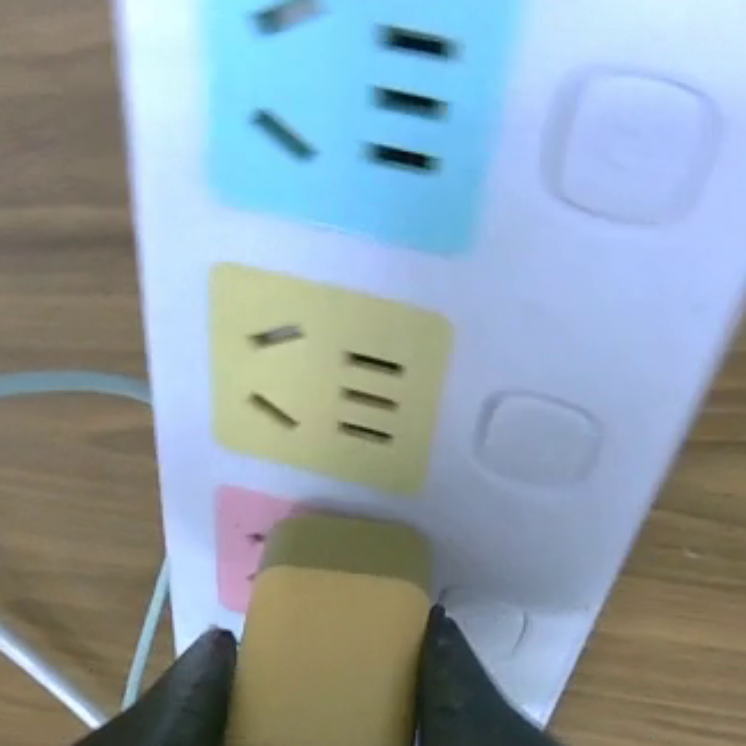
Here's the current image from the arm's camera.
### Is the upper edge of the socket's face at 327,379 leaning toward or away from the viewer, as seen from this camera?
toward

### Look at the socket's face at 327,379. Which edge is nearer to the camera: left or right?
right

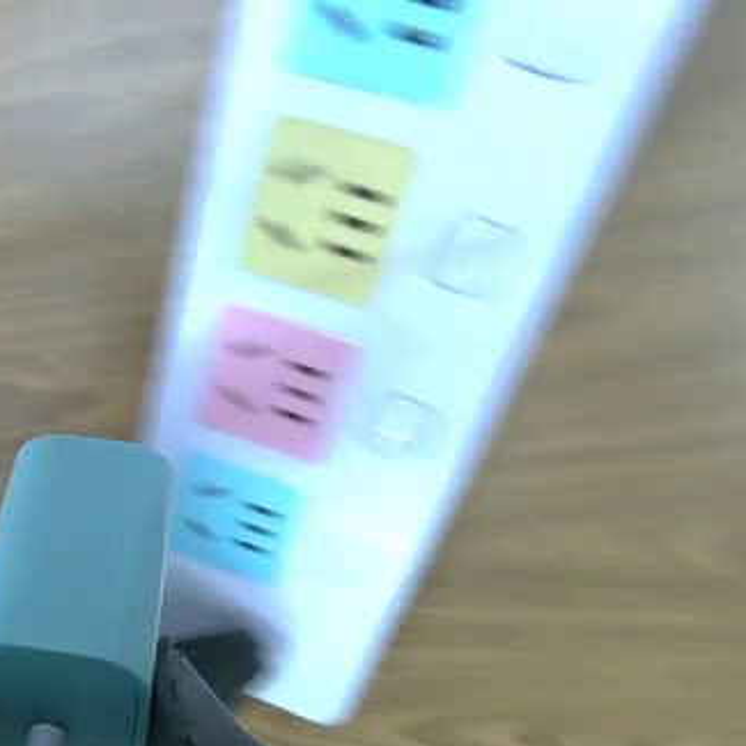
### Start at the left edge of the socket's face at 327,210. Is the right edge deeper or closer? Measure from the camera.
closer

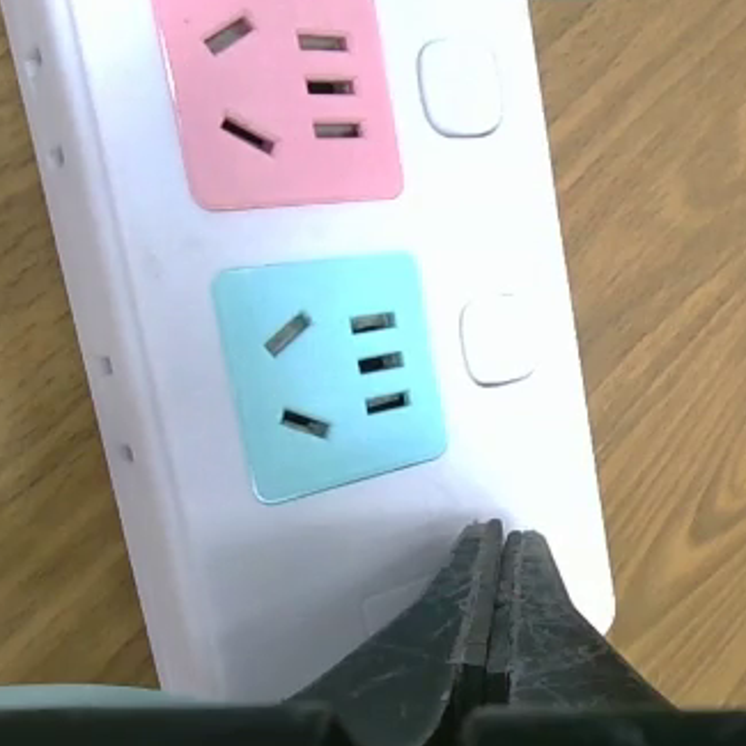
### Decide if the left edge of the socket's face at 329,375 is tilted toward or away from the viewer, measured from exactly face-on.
toward

